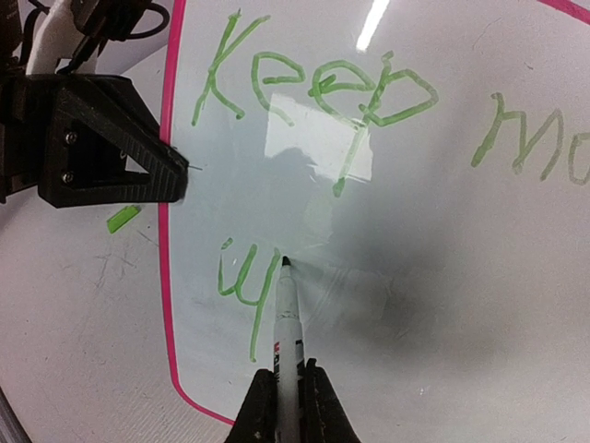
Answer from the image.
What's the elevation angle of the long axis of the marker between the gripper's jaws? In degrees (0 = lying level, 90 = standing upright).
28°

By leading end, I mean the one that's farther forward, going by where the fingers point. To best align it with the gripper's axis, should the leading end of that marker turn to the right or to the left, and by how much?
turn it 1° right

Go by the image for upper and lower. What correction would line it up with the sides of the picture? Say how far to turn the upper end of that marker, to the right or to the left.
turn it 2° right

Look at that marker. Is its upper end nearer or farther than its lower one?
farther

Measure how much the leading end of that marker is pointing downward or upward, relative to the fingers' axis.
3° up

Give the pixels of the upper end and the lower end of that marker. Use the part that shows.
(285,257) and (291,442)

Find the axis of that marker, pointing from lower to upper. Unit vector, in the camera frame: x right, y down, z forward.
(-0.05, -0.48, 0.87)

